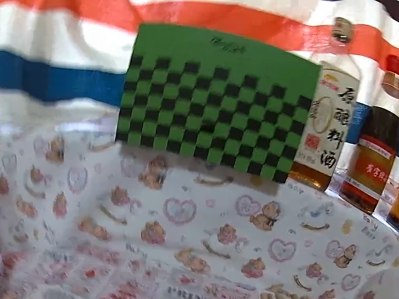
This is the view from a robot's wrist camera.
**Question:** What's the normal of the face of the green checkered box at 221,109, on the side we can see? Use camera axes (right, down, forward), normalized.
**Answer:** (-0.08, 0.16, -0.98)

